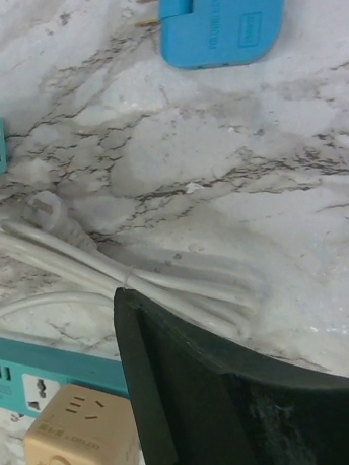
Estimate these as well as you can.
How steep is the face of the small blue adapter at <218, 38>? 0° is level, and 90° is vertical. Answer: 3°
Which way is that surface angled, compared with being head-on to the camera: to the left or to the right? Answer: left
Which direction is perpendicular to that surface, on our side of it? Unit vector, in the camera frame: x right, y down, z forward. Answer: [-0.26, 0.26, -0.93]
